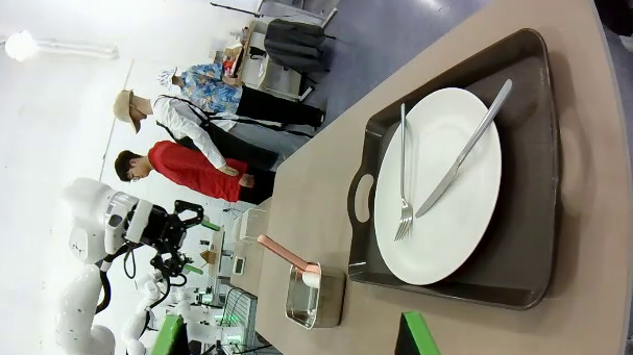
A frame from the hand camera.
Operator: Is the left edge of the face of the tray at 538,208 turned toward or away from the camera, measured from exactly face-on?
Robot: away
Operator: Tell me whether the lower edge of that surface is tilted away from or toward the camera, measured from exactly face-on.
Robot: toward
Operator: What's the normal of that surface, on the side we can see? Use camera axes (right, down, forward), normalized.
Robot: (-0.88, -0.22, -0.41)
